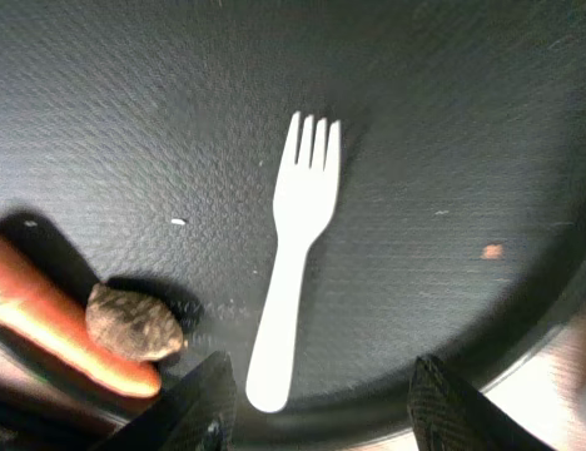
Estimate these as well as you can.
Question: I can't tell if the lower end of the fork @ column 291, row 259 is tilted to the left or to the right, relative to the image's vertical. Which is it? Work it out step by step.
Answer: Ends: lower column 260, row 411; upper column 321, row 117
Result: Left.

